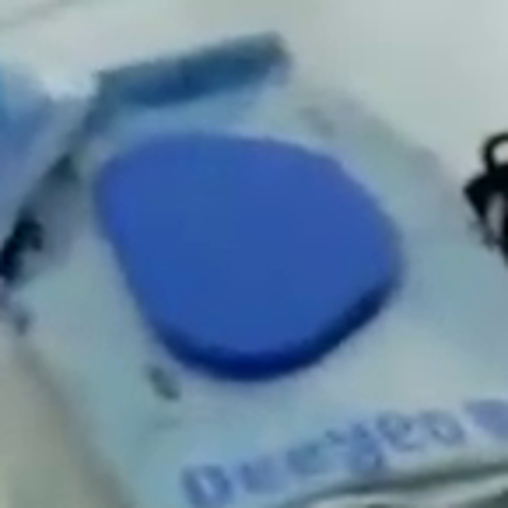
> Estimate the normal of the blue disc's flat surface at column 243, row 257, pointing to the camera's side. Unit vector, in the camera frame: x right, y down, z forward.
[0.02, -0.77, -0.64]
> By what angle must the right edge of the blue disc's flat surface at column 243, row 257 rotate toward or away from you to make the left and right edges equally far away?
Turn it toward me by 1 deg.
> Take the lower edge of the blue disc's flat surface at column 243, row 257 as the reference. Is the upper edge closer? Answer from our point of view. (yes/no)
No.
